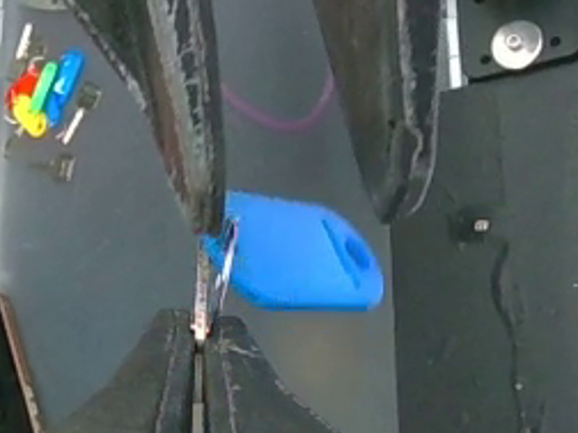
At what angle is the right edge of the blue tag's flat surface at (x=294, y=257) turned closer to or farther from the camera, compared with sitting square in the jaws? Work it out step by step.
Normal (right, down, forward): x=0.51, y=-0.49, z=-0.70
Line between the fingertips: x=1.00, y=0.00, z=0.09
Result: 27° farther
